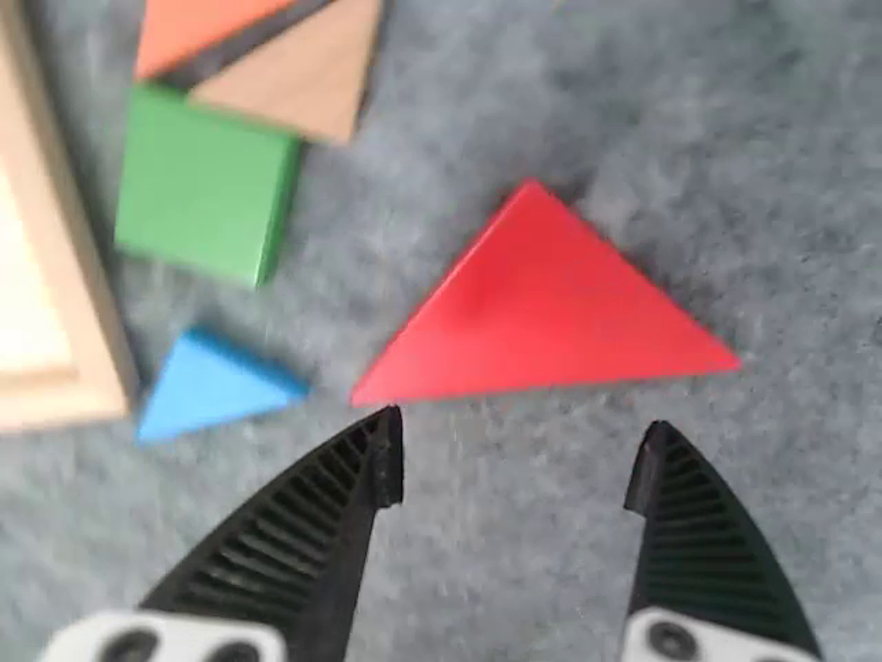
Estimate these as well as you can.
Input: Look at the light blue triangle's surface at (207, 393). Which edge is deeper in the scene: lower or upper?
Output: The lower edge.
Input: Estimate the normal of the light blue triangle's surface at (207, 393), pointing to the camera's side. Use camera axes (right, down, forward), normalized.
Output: (-0.06, 0.36, -0.93)
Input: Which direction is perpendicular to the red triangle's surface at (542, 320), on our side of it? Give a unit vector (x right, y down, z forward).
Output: (-0.04, 0.39, -0.92)
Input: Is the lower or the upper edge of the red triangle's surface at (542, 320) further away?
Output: The lower edge.
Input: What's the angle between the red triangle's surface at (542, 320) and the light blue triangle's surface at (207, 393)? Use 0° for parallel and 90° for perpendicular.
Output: 2 deg.
